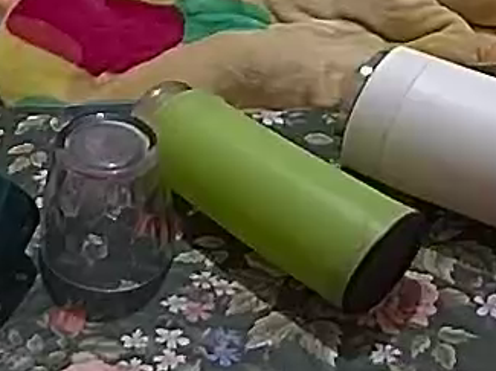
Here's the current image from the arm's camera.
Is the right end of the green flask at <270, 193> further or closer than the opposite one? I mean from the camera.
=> Closer
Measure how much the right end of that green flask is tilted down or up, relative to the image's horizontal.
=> Down by 37 deg
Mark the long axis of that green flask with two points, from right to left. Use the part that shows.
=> <396, 283> and <147, 97>
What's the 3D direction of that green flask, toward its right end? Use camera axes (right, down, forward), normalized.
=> (0.67, 0.56, -0.49)
